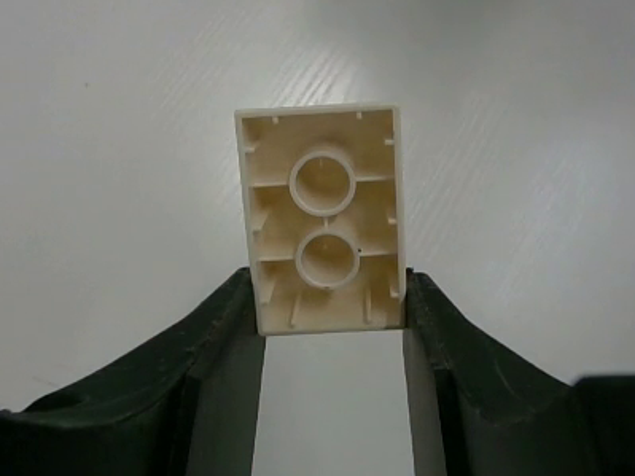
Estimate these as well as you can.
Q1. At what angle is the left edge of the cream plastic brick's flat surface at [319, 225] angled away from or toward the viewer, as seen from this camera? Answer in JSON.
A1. {"direction": "away", "degrees": 6}

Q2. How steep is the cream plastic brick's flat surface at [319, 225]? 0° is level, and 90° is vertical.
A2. 25 degrees.

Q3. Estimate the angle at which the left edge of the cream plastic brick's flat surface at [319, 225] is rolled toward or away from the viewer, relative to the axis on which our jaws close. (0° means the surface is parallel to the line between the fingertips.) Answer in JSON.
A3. {"direction": "away", "degrees": 2}

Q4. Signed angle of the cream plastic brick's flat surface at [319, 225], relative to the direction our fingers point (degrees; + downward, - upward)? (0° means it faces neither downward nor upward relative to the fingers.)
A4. -35

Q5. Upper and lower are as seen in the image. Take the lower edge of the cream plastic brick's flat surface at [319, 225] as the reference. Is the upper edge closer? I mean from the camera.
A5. Yes.

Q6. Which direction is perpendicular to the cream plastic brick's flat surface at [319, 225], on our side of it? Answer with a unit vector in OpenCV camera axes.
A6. (-0.10, 0.29, -0.95)

